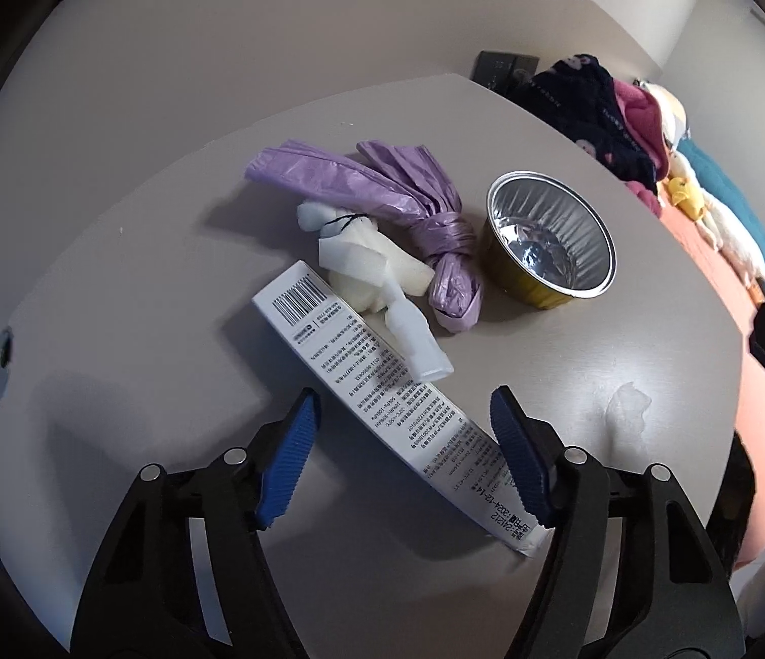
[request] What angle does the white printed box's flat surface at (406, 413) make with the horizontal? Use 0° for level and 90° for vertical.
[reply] 2°
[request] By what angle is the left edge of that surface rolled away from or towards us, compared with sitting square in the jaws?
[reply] 7° towards
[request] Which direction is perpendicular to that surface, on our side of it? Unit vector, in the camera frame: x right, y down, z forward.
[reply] (0.07, -0.38, -0.92)
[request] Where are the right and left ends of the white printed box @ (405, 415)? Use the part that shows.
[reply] (545, 540) and (277, 275)
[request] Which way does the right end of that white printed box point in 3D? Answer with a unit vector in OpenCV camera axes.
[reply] (0.69, 0.69, -0.23)
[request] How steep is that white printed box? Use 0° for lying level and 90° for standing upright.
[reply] 1°
